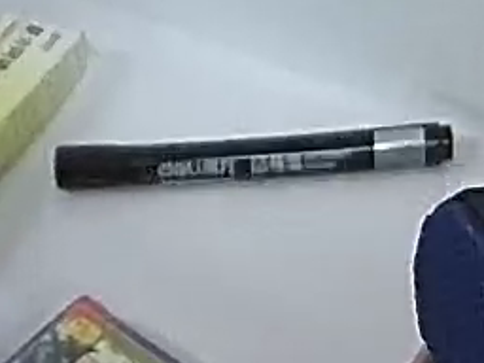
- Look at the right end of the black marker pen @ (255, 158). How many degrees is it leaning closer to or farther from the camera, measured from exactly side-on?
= closer by 6 deg
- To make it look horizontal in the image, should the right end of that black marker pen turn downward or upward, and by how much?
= turn it down by 4 deg
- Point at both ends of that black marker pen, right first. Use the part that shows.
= (453, 141) and (55, 169)
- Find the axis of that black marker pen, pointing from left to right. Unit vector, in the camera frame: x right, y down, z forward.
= [0.99, -0.05, -0.11]
